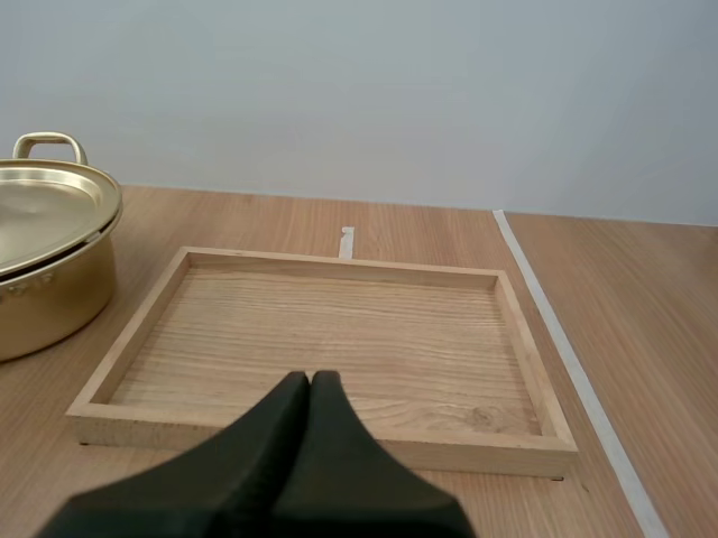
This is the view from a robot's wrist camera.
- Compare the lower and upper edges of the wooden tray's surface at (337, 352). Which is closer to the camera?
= the lower edge
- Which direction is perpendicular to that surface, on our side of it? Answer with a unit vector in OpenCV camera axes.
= (0.06, -0.81, -0.59)
